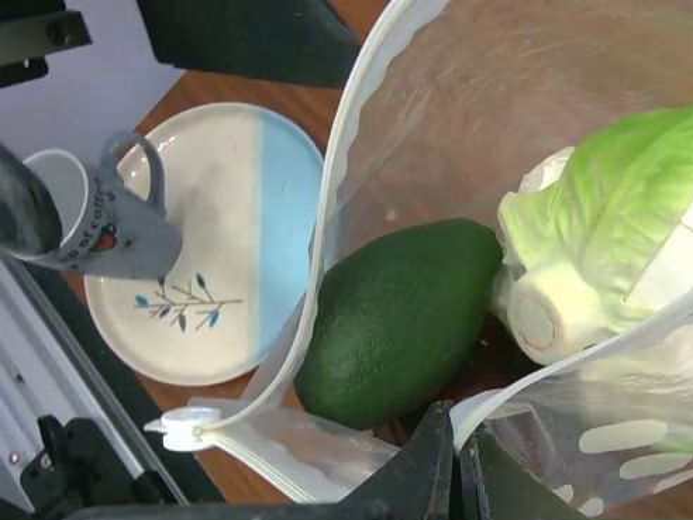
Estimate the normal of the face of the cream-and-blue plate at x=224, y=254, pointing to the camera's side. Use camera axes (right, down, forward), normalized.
(-0.42, -0.28, -0.87)

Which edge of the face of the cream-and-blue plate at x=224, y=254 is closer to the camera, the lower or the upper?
Lower

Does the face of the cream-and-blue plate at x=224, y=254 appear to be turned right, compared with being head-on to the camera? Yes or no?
No

